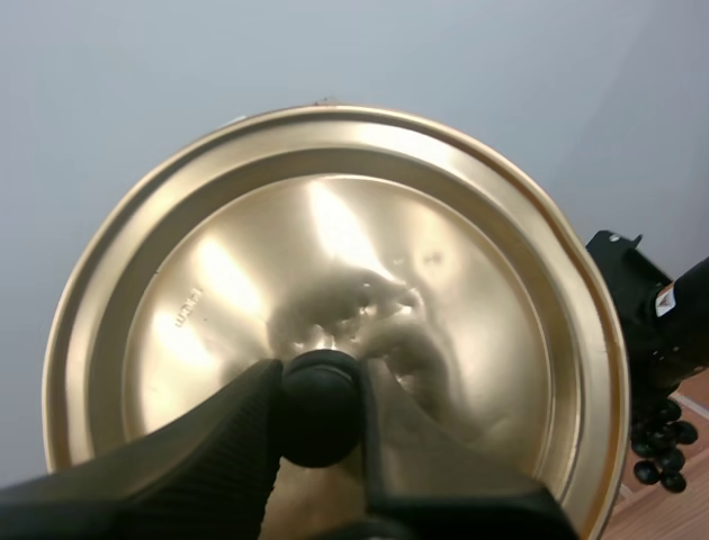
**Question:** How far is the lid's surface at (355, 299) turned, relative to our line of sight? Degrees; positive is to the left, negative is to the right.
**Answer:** 4

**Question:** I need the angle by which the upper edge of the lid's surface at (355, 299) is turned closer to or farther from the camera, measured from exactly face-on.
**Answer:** 0°

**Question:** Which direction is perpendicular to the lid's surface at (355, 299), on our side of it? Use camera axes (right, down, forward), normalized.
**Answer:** [-0.08, -0.06, -0.99]

